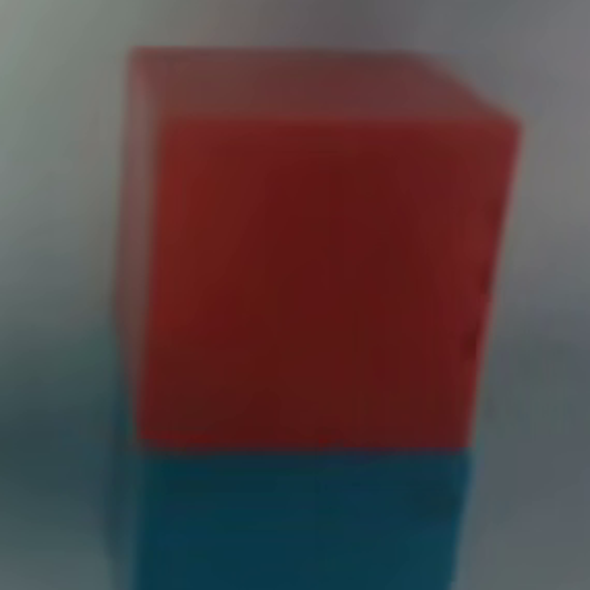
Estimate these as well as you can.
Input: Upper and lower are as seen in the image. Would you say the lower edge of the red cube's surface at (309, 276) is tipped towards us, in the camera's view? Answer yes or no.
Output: no
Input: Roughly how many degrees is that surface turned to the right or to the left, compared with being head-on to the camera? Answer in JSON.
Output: {"direction": "right", "degrees": 15}
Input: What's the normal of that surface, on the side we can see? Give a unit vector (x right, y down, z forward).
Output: (0.24, 0.35, -0.90)
